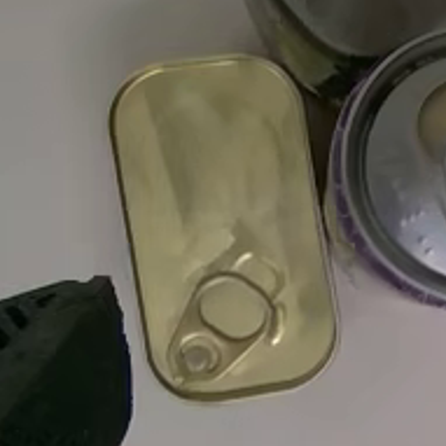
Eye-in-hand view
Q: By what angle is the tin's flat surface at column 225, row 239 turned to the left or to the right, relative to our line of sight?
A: 8 degrees left
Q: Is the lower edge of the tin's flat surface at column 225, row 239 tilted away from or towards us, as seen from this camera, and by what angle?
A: 0 degrees
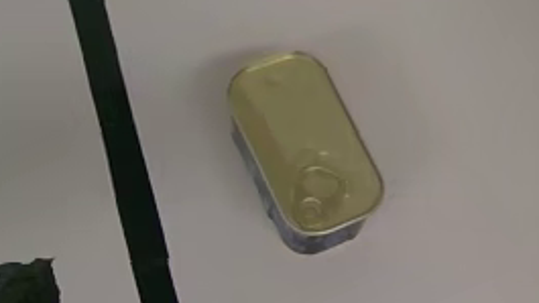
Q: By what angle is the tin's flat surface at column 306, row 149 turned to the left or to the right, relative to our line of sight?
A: 4 degrees right
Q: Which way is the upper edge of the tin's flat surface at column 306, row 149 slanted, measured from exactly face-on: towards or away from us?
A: away
